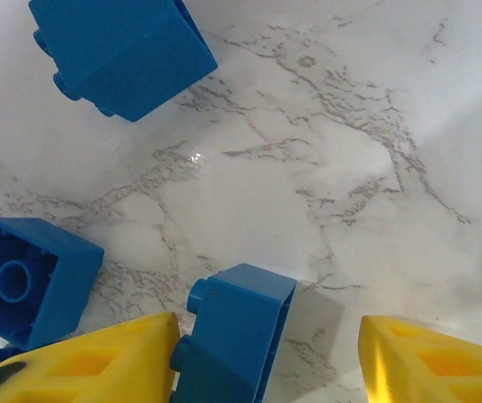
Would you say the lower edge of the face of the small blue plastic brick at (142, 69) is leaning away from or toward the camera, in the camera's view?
Away.
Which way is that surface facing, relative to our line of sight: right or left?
Right.
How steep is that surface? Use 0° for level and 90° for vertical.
89 degrees.
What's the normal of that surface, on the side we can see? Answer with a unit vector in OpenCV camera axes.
x=0.44, y=0.87, z=-0.21
